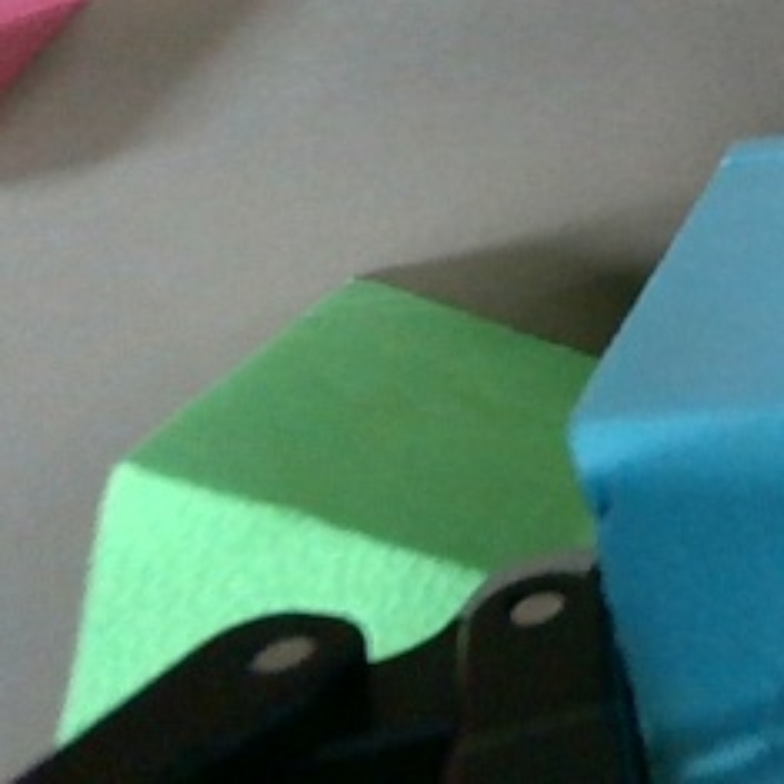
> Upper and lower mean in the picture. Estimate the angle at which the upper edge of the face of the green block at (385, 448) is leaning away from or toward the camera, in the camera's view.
away by 53°
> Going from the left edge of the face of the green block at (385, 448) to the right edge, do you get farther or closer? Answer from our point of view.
farther
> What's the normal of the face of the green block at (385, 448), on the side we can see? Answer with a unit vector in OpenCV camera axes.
(0.14, -0.81, -0.57)
